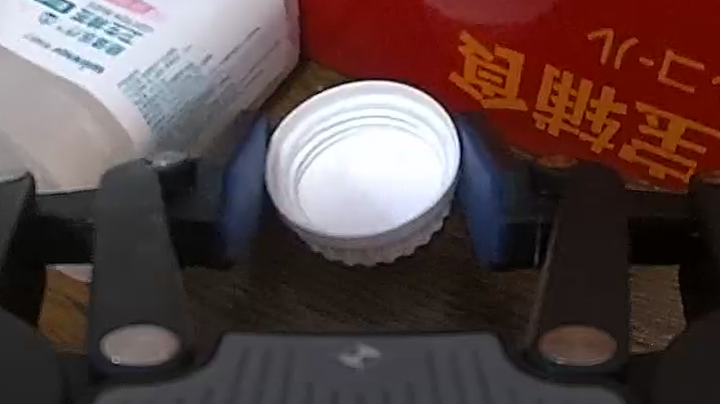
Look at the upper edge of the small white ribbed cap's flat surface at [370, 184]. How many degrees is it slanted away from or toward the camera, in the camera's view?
29° away from the camera
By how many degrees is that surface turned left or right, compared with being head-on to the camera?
4° left
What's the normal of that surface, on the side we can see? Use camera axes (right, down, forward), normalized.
(-0.08, -0.47, -0.88)
